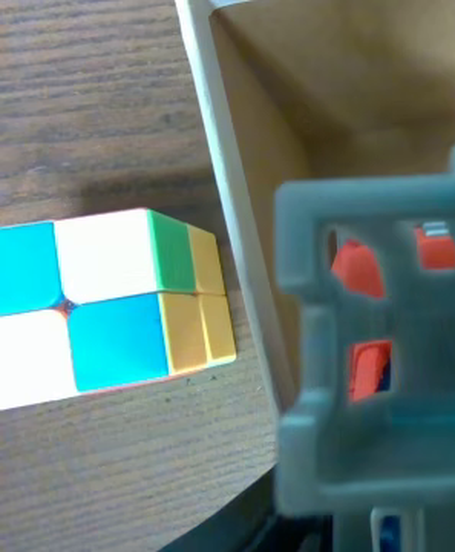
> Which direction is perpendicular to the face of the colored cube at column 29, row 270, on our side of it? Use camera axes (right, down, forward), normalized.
[-0.35, -0.09, -0.93]
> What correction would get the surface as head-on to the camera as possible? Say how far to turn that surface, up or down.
Turn it down by 7 deg
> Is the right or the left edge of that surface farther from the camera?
Left
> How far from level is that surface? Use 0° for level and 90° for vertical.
1 deg
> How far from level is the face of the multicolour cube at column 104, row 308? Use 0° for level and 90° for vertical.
1 deg
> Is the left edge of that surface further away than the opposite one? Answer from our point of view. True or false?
True
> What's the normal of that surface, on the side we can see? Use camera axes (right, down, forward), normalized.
[-0.34, -0.09, -0.93]
